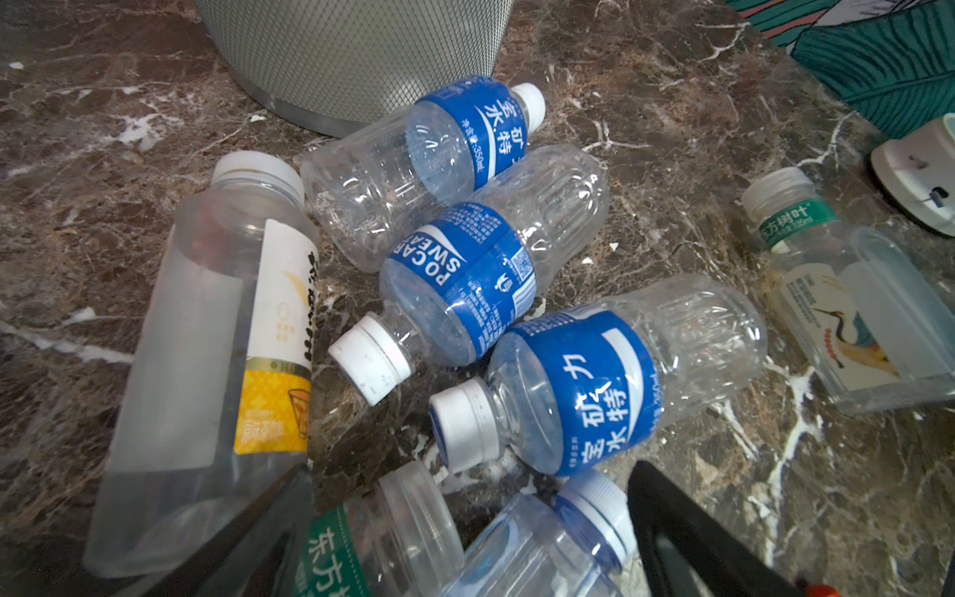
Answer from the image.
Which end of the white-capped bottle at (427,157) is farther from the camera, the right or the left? right
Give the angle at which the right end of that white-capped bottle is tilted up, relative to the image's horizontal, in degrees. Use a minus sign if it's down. 29
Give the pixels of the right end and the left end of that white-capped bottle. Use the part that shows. (541,93) and (318,219)
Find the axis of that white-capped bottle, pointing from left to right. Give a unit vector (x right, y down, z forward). (0.74, -0.56, 0.37)
